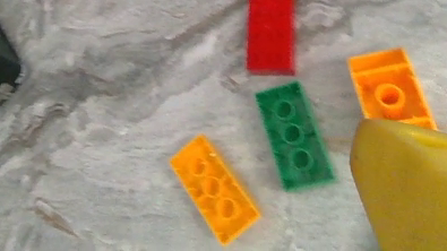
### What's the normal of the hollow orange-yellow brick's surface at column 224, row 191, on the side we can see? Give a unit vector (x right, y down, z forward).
x=-0.28, y=-0.19, z=-0.94

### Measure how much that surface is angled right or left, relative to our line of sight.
16° left

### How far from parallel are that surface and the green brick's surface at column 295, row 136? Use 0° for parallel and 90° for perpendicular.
1°

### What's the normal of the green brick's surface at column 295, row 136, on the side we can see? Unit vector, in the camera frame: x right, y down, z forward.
x=-0.27, y=-0.18, z=-0.95

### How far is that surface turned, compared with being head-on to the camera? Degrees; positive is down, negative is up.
-9

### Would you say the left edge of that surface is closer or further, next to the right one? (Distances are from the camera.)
further

